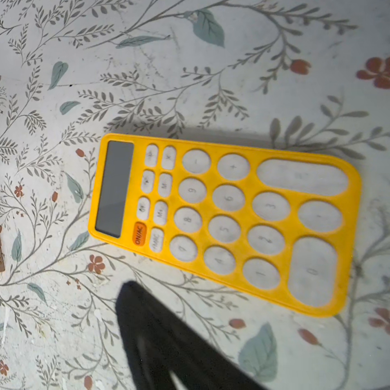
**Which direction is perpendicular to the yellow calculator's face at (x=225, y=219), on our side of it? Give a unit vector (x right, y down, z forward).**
(-0.09, 0.02, -1.00)

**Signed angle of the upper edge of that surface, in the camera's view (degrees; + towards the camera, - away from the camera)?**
4

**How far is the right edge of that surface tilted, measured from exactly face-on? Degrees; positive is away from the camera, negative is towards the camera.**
-2

